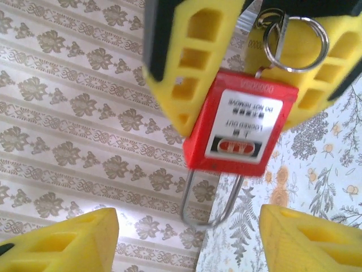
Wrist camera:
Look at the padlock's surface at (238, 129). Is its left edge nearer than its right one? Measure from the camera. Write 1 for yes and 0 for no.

1

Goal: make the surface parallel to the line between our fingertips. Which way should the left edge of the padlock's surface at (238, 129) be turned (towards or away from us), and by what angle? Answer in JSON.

{"turn": "away", "degrees": 6}

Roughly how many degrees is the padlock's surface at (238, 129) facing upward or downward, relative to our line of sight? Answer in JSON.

{"direction": "down", "degrees": 25}

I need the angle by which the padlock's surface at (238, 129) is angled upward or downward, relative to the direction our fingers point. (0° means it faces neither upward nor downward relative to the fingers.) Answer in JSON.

{"direction": "none", "degrees": 0}

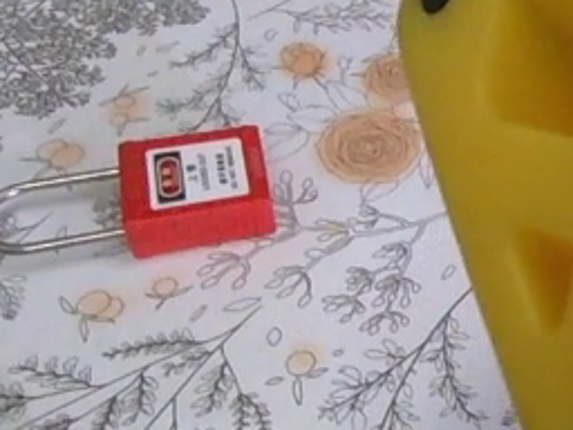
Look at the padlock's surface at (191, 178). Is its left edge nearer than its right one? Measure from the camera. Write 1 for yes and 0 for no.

0

